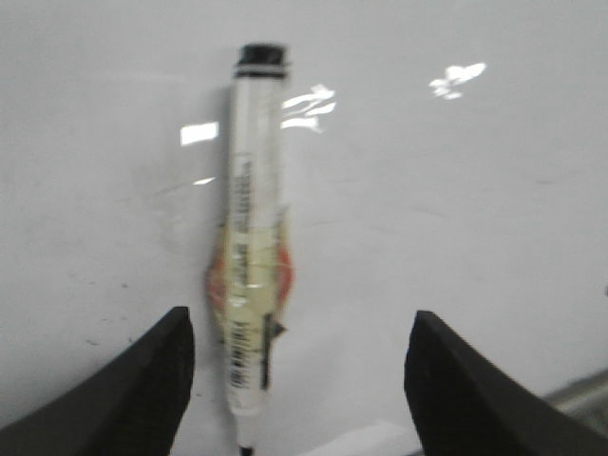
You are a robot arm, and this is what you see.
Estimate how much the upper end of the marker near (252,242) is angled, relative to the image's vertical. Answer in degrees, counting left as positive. -1
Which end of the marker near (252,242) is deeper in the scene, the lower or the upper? the lower end
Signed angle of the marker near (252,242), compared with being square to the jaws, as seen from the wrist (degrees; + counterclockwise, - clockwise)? 0
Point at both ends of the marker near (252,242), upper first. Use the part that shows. (257,43) and (246,455)
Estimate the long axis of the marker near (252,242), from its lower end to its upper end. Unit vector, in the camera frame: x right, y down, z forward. x=0.04, y=-0.98, z=-0.21
